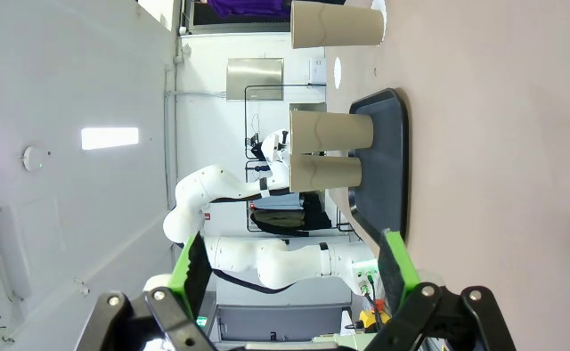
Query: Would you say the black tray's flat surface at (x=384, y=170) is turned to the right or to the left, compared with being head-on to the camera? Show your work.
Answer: Normal (right, down, forward): x=-1.00, y=0.02, z=-0.02
Result: Left.
